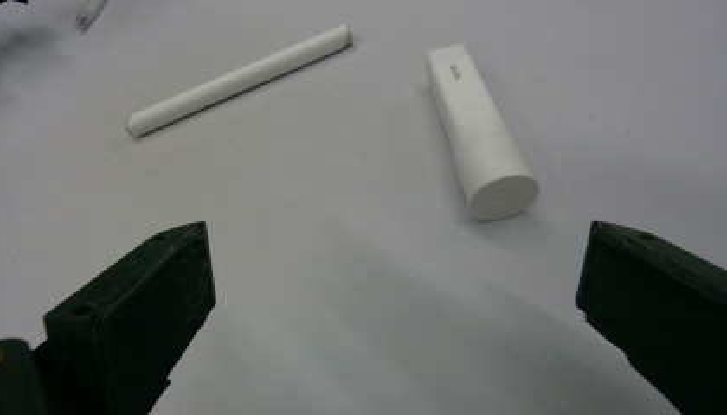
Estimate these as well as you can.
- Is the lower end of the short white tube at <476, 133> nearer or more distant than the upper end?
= Nearer.
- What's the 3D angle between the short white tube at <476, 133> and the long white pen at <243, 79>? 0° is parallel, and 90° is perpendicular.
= 75°.
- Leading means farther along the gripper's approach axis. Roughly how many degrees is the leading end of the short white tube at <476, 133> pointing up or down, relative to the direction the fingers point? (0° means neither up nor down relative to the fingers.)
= Up by 36°.
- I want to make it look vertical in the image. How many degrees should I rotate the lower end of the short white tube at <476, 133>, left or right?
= Turn it left by 23°.
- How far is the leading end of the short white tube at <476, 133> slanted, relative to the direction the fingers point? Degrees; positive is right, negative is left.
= -6
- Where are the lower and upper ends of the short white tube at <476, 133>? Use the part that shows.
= <511, 217> and <440, 46>
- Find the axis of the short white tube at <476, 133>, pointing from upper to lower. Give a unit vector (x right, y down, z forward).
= (0.10, 0.79, -0.60)
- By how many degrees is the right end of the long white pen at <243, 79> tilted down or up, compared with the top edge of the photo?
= Up by 23°.
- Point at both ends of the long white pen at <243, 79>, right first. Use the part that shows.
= <352, 33> and <127, 129>
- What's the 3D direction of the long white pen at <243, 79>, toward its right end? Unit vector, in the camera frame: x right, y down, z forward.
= (0.91, -0.41, 0.06)
